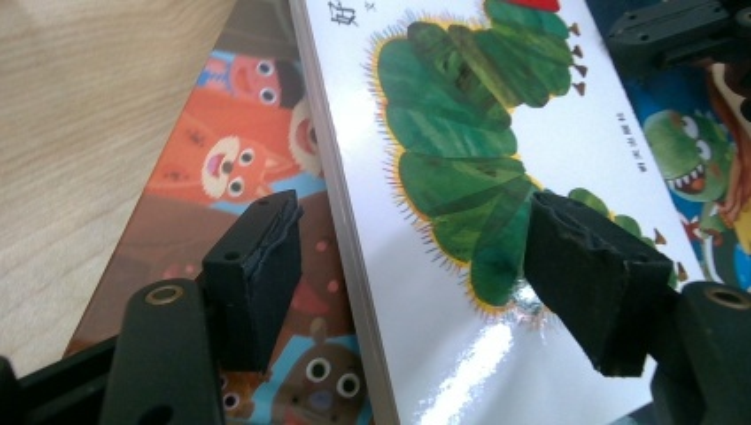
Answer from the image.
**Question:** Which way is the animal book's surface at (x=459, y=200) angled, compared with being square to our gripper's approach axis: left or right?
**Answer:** right

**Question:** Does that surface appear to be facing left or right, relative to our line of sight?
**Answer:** right

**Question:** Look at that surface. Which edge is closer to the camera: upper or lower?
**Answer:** lower

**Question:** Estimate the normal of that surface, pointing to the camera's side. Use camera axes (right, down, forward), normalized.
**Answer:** x=0.37, y=-0.28, z=-0.89

